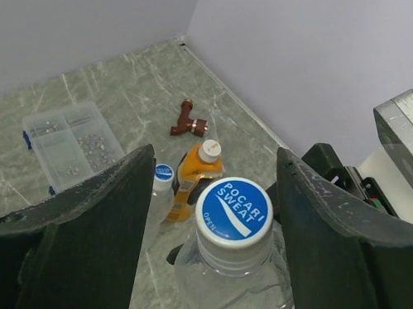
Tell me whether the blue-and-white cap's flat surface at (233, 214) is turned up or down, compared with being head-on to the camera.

Up.

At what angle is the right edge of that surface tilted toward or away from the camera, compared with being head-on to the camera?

1° toward.

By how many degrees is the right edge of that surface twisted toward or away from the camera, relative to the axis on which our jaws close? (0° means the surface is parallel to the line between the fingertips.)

2° toward.

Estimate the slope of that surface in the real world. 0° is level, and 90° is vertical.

24°.

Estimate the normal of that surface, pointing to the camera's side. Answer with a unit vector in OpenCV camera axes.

x=-0.08, y=-0.53, z=-0.84

